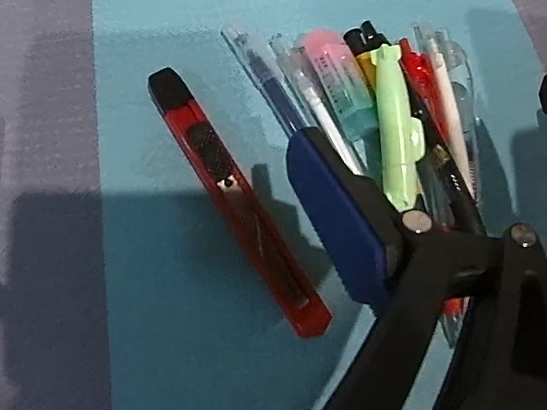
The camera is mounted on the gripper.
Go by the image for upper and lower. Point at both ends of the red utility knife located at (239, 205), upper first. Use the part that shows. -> (157, 70) and (320, 336)
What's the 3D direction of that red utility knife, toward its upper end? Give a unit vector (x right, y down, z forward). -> x=-0.54, y=-0.84, z=-0.01
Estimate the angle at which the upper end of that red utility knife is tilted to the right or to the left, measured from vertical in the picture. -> 31 deg left
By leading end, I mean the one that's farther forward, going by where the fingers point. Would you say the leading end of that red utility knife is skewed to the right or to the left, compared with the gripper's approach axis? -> left
